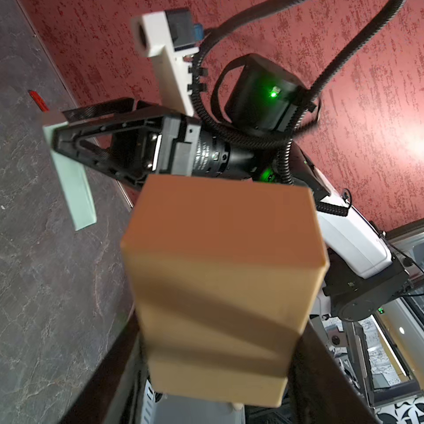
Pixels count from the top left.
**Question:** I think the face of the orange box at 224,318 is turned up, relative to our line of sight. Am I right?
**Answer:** no

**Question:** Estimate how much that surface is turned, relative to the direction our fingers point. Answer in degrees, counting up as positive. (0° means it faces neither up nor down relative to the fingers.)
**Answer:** -4

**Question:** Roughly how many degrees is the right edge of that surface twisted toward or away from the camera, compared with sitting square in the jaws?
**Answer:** toward by 5°

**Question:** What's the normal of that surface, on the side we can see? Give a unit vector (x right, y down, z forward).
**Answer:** x=-0.10, y=0.64, z=-0.76

